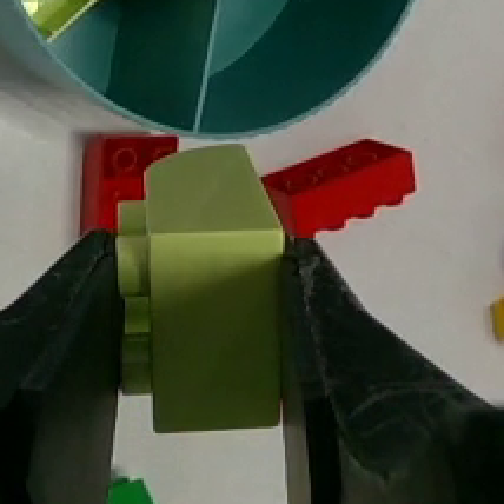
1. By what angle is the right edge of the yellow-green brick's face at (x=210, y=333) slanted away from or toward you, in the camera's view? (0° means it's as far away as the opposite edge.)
Away by 3 degrees.
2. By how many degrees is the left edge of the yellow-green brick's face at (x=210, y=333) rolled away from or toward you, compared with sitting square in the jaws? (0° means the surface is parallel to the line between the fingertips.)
Toward by 5 degrees.
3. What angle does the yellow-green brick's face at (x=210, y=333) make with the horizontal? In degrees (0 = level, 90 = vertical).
25 degrees.
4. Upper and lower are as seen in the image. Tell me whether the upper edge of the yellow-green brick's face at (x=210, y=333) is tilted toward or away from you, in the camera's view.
Toward.
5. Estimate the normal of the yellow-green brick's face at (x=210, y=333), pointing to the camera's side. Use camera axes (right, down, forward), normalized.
x=0.10, y=0.33, z=-0.94
